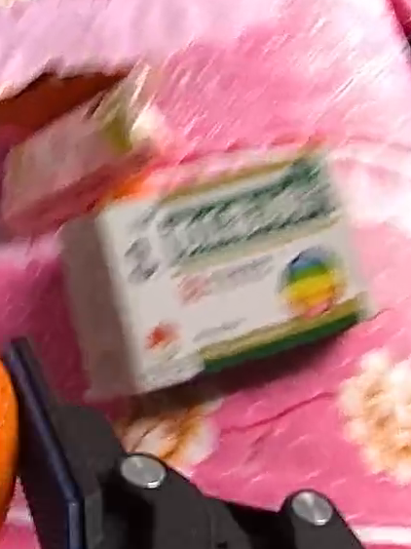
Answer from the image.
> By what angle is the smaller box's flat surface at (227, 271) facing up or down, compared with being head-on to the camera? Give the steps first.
Normal (right, down, forward): [0.14, -0.18, -0.98]
Result: 11 deg up
